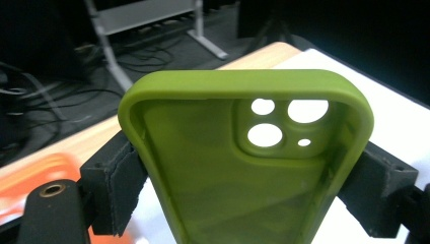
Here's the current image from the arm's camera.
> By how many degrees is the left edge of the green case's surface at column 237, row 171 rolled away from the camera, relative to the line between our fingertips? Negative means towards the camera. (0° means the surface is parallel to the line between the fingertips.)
4
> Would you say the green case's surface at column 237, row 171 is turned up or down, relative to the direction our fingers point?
Down.
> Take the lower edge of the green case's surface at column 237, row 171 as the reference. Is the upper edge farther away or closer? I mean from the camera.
Closer.
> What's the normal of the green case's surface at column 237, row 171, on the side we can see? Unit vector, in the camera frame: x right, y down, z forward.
[-0.07, 0.51, -0.86]
